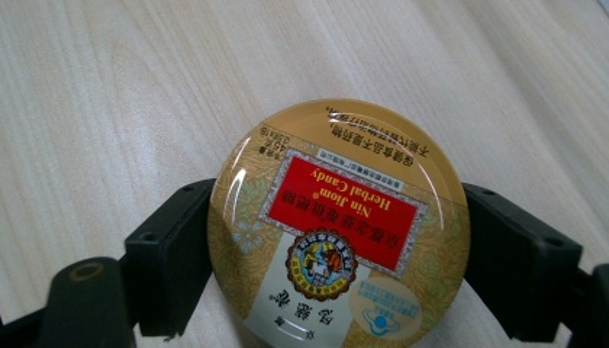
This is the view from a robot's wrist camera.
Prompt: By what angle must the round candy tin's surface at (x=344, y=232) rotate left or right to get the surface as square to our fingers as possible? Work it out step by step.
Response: Normal (right, down, forward): x=0.02, y=-0.17, z=-0.99
Fingers: x=-0.01, y=-0.31, z=0.95
Result: 0°

